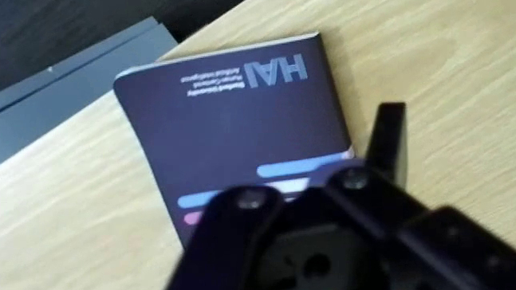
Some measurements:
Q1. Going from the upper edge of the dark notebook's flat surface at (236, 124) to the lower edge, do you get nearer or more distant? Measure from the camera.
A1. more distant

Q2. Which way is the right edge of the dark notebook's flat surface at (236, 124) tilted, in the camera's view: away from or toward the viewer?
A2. toward the viewer

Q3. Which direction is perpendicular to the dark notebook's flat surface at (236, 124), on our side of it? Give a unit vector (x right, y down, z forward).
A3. x=-0.30, y=0.48, z=-0.82

